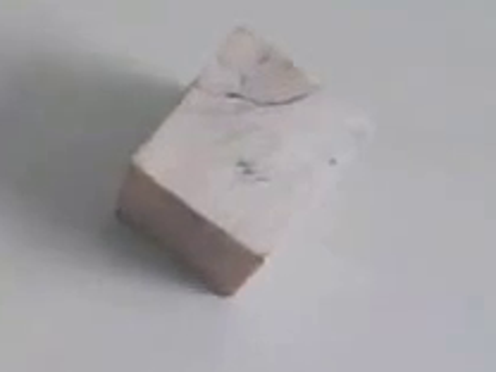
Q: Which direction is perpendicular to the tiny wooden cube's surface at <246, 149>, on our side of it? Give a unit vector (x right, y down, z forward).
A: [0.19, -0.31, -0.93]
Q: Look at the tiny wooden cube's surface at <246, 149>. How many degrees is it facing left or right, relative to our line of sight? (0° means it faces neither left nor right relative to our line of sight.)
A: Right by 11°.
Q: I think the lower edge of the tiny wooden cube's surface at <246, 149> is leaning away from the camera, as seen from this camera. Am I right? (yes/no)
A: No.
